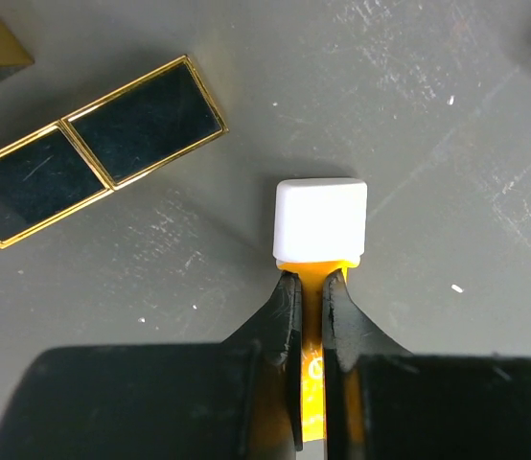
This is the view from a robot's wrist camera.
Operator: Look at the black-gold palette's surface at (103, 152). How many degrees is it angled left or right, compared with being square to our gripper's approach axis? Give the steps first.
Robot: Normal (right, down, forward): (0.11, 0.42, -0.90)
Fingers: (0.09, -0.76, 0.64)
Result: 15 degrees right.
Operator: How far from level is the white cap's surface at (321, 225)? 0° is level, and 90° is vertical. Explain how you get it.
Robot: Normal (right, down, forward): (0.04, 0.05, -1.00)
Up: (0.11, 0.43, -0.90)
Result: 23 degrees.
